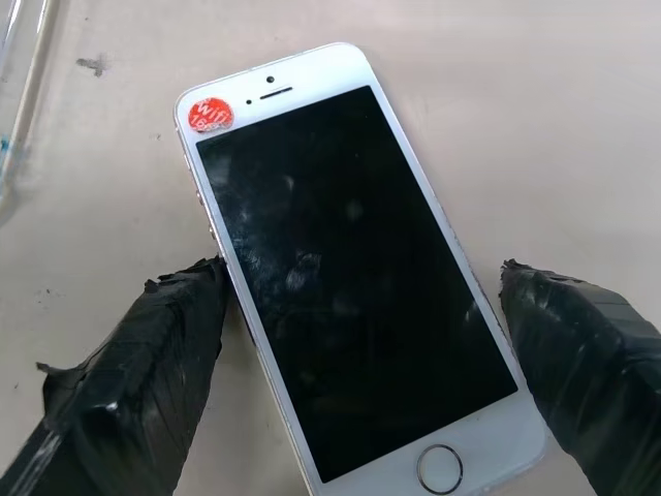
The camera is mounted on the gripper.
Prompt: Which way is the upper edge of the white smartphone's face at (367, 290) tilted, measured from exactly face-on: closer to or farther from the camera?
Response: farther

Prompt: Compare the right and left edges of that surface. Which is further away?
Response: right

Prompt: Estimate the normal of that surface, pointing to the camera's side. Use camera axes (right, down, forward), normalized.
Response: (0.08, -0.29, -0.95)

